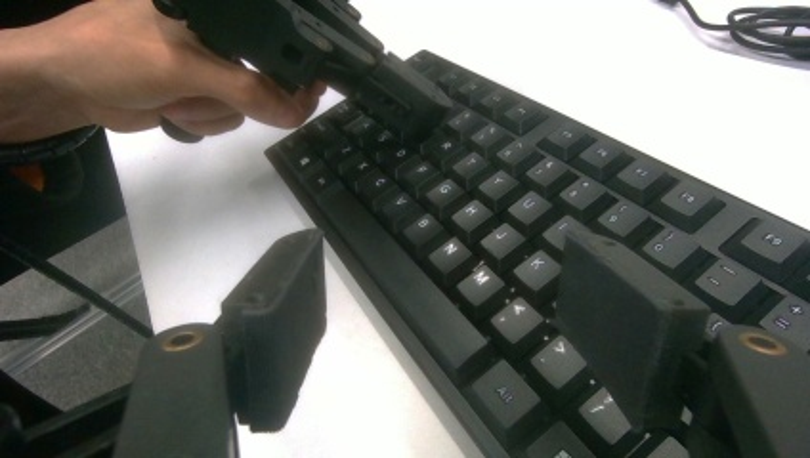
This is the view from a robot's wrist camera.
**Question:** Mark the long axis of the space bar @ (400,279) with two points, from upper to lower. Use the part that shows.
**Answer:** (326,193) and (476,370)

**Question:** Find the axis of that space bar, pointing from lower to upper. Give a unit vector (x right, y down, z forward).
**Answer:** [-0.53, -0.54, 0.66]

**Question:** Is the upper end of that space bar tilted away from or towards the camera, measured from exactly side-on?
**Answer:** away

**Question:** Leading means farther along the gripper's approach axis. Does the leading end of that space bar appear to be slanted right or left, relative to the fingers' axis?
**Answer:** left

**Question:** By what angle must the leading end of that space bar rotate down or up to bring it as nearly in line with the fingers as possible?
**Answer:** turn it down by 21 deg

